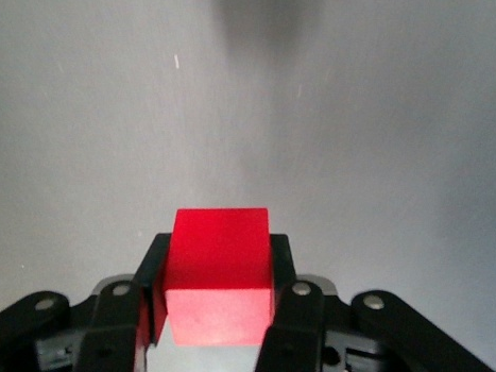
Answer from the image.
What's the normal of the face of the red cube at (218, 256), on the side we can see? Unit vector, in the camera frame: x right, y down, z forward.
[-0.01, -0.67, -0.74]

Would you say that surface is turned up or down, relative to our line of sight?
Up.

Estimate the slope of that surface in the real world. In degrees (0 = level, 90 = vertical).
86°.

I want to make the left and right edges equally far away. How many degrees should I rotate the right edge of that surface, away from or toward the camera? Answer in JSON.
{"turn": "away", "degrees": 4}

